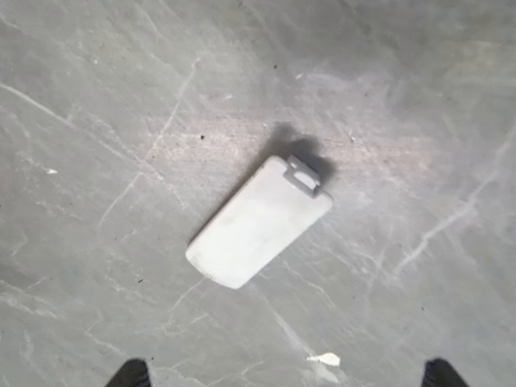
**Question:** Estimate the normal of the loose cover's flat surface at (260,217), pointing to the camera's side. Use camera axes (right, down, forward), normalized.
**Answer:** (-0.24, 0.64, -0.73)

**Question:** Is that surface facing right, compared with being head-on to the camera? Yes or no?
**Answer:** No.

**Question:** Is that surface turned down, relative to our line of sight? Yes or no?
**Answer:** Yes.

